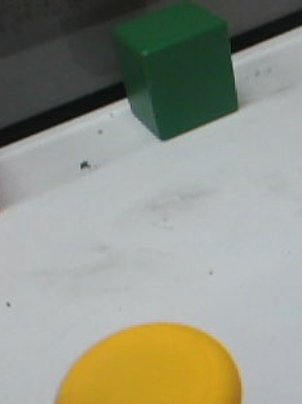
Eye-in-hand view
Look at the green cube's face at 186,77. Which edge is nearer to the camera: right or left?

left

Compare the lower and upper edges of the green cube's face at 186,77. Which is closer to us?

upper

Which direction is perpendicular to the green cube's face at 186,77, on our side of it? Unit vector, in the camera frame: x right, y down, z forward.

x=0.36, y=0.44, z=-0.82

